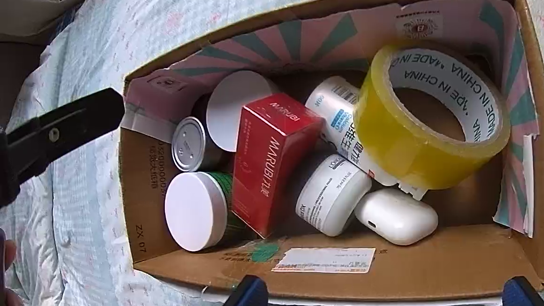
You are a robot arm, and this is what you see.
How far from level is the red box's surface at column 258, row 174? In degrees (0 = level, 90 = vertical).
28°
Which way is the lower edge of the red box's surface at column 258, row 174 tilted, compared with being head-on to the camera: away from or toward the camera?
away
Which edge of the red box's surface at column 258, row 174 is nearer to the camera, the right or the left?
right
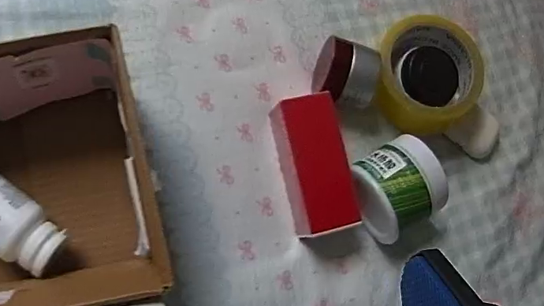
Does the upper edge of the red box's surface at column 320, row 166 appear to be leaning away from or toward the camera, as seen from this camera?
away
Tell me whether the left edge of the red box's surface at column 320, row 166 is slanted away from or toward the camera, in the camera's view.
toward
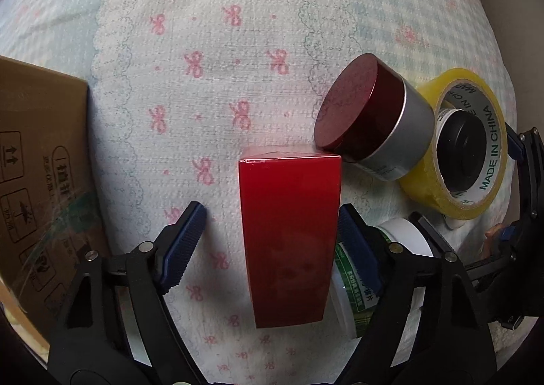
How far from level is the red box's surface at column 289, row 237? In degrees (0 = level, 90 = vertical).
2°
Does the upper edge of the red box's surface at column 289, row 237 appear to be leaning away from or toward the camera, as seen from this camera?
toward
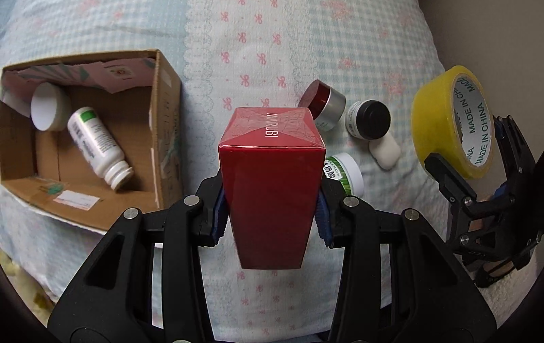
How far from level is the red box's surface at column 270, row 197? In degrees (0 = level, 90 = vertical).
30°
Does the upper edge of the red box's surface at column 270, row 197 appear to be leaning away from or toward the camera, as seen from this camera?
toward
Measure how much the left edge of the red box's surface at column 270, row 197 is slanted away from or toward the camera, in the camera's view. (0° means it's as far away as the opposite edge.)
2° away
